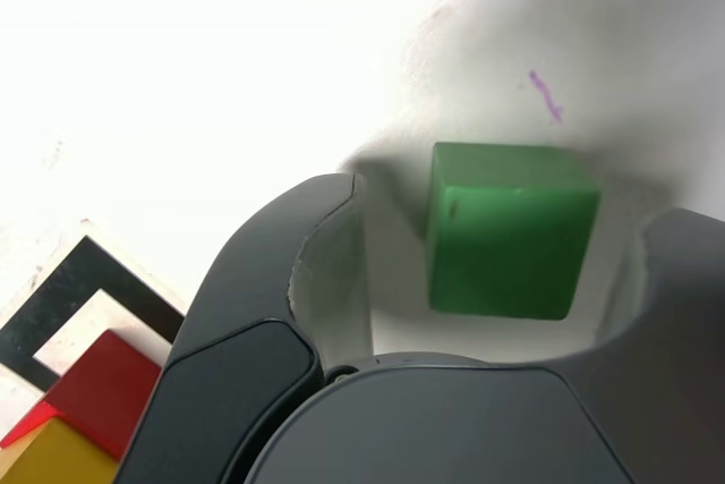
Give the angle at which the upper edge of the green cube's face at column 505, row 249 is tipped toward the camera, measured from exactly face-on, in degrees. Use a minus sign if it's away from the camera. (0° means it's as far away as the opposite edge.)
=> 30
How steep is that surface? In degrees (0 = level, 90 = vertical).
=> 2°
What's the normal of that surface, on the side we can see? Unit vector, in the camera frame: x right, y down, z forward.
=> x=-0.05, y=0.48, z=-0.88
